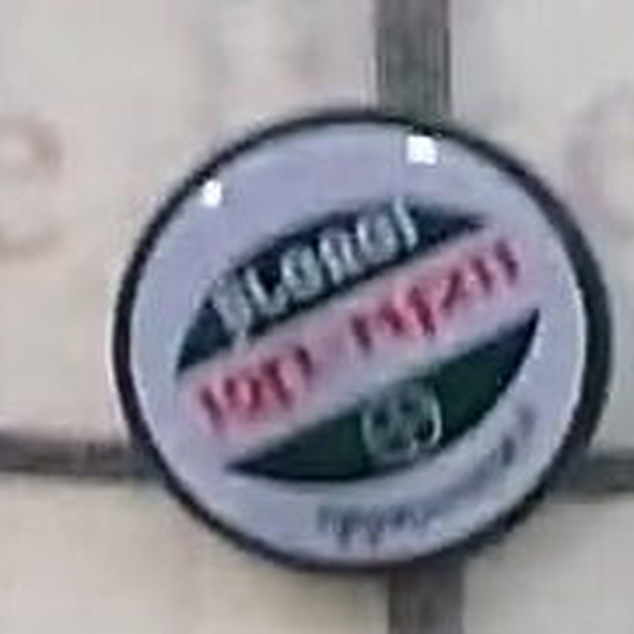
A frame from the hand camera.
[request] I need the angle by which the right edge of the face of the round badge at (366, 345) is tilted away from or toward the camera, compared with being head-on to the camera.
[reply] 2° toward.
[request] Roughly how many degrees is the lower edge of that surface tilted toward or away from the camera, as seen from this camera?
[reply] 2° away.
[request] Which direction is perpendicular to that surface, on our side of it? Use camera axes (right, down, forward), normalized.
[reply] x=-0.06, y=0.02, z=-1.00
